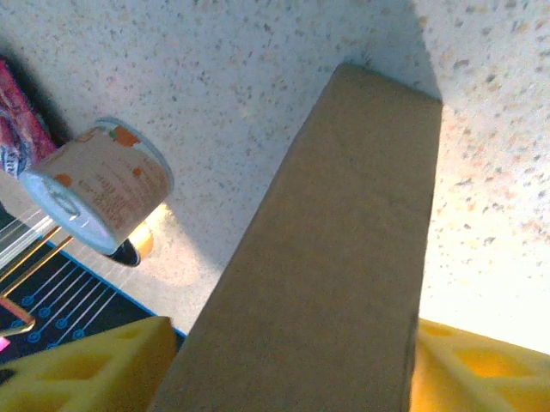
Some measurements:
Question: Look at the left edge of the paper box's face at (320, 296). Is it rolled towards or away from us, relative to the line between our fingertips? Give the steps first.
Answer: Normal (right, down, forward): [0.19, -0.57, -0.80]
Line between the fingertips: [1.00, -0.01, -0.01]
Result: Towards.

